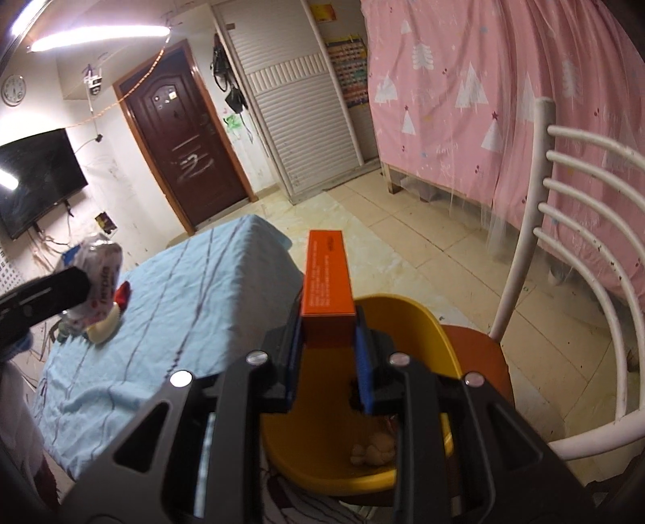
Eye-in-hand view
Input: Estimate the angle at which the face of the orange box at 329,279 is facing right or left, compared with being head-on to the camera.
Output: 2 deg right
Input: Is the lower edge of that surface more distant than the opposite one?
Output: Nope
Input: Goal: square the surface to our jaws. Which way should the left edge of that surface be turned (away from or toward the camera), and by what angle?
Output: Turn it 1 deg away from the camera
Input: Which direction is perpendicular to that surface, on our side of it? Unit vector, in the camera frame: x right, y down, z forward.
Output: x=0.01, y=-0.85, z=-0.53
